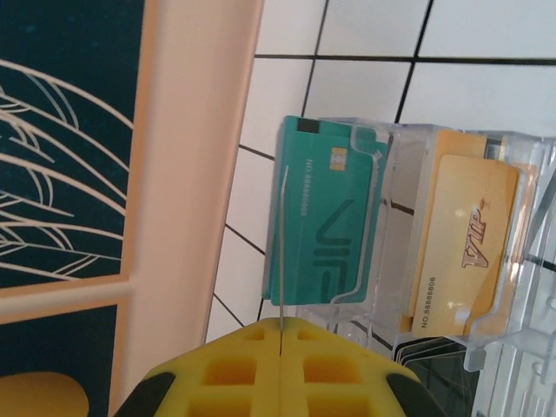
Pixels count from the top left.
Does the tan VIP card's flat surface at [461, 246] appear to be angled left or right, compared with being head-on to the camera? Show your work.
Normal (right, down, forward): (0.28, 0.14, -0.95)
Result: Right
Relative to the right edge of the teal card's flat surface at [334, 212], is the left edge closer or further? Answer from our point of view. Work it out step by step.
Normal (right, down, forward): (0.29, 0.15, -0.95)
Result: Closer
